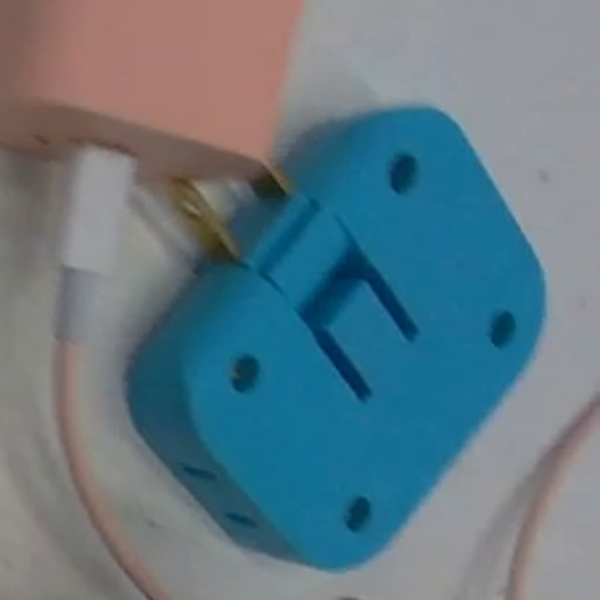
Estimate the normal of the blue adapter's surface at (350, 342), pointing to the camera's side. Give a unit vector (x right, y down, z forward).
(0.69, 0.02, -0.72)
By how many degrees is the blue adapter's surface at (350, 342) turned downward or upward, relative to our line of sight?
4 deg downward
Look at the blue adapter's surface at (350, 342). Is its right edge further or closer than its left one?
Further
